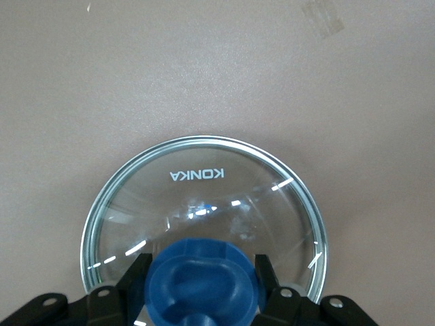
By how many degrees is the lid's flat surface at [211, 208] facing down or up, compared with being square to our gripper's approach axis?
down by 1°
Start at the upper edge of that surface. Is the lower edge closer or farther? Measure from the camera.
farther
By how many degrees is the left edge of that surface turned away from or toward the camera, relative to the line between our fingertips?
toward the camera by 4°
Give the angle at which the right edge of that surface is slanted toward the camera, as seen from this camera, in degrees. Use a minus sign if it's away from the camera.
-2
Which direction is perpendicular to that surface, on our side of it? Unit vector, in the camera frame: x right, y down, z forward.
x=0.06, y=0.09, z=-0.99
